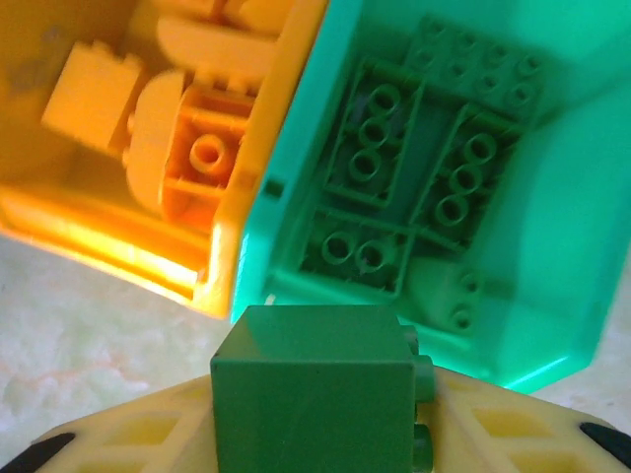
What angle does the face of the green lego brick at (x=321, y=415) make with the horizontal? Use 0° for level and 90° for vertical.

10 degrees.

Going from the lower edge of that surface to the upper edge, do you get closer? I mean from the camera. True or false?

True.

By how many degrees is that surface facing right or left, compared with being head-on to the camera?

2 degrees left.

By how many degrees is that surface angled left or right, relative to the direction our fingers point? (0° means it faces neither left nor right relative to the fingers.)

2 degrees left.

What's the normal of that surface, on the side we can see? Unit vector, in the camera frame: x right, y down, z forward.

(-0.04, 0.13, -0.99)

